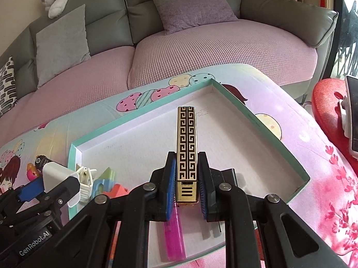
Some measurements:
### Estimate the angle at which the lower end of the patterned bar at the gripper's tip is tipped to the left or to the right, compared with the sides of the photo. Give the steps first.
Ends: lower [186, 203]; upper [188, 106]
Result: left by 1 degree

